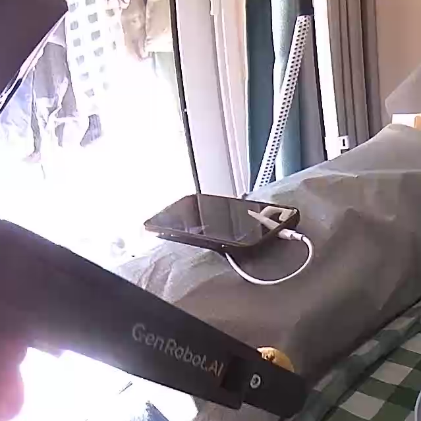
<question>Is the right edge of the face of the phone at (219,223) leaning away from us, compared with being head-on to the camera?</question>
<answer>No.</answer>
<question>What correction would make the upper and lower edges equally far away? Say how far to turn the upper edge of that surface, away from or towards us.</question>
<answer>Turn it towards us by 64 deg.</answer>
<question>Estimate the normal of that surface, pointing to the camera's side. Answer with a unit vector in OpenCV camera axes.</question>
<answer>(-0.22, -0.89, -0.40)</answer>
